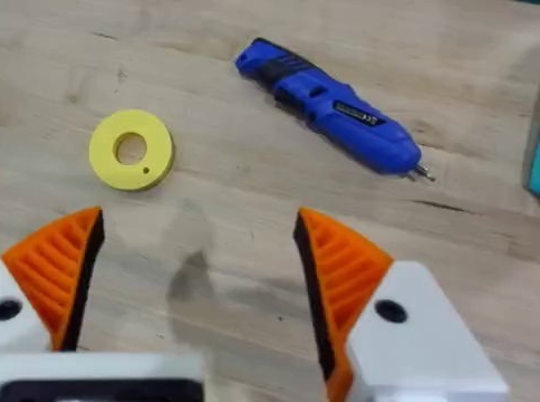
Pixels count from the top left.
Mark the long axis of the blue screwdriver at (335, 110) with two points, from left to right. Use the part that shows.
(248, 42) and (429, 183)
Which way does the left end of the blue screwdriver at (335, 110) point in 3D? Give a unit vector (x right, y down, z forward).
x=-0.74, y=-0.67, z=0.08
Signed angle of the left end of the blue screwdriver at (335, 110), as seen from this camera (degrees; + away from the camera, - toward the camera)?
6
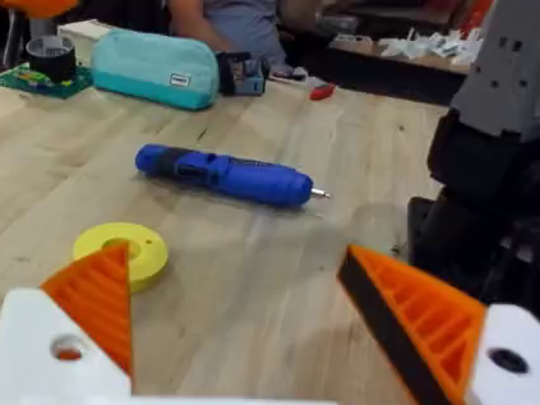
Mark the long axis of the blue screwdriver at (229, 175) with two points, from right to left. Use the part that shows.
(330, 197) and (136, 155)
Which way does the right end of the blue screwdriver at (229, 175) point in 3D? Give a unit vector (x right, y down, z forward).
x=0.97, y=0.24, z=-0.08
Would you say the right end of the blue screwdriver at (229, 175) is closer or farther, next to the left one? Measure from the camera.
closer
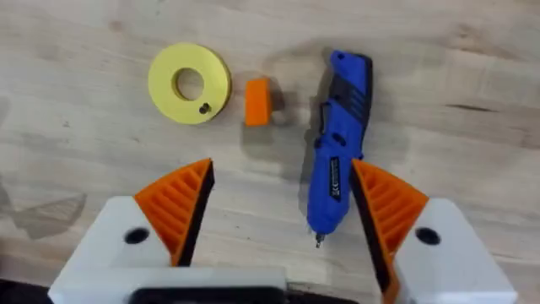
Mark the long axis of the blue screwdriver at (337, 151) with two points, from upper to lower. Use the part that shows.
(357, 53) and (317, 247)
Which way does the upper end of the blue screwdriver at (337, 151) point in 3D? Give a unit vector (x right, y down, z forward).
x=0.16, y=-0.97, z=-0.21
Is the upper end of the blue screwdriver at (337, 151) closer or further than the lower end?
closer
